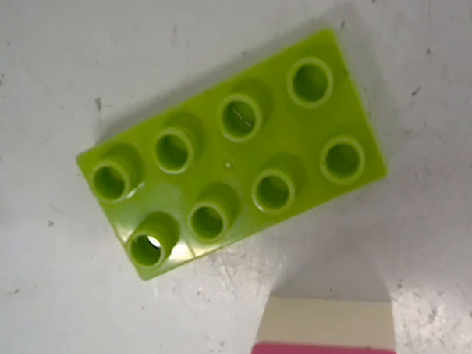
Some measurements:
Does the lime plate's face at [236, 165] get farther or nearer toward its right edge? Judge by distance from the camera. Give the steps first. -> Normal (right, down, forward): [-0.23, 0.24, -0.94]
Result: Nearer
